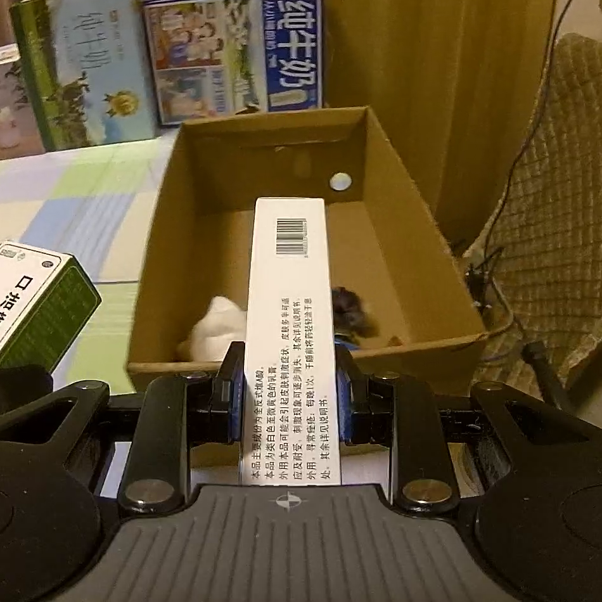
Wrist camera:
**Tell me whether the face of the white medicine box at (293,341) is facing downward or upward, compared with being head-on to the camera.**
Up

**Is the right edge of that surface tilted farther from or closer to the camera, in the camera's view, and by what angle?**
0°

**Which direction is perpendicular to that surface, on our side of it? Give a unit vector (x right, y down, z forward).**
(0.01, -0.60, -0.80)

